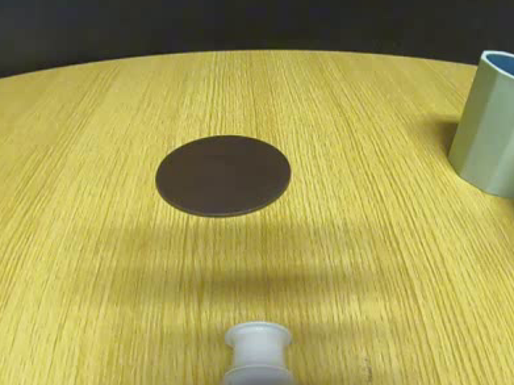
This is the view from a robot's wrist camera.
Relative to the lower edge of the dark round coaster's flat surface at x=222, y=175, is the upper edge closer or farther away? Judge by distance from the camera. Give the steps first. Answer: Normal (right, down, forward): [0.00, -0.71, -0.70]
Result: Farther away
